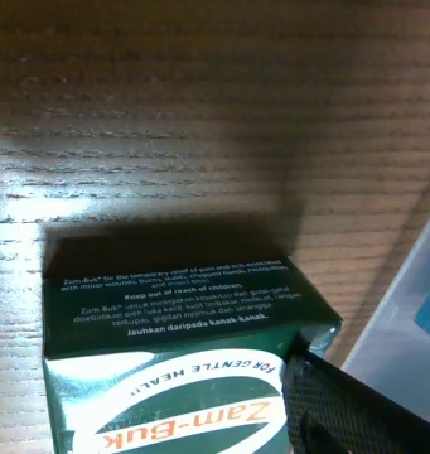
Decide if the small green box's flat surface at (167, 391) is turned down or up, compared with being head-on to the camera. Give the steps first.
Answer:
Normal (right, down, forward): [0.38, 0.44, -0.82]
Result: Down
